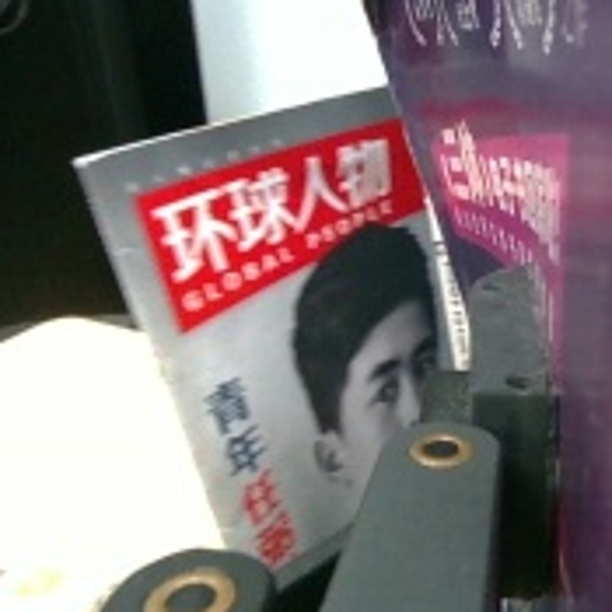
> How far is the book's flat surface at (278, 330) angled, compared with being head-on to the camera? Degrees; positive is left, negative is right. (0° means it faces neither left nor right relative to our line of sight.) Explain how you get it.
Normal (right, down, forward): (0.73, 0.01, -0.68)
Result: -45
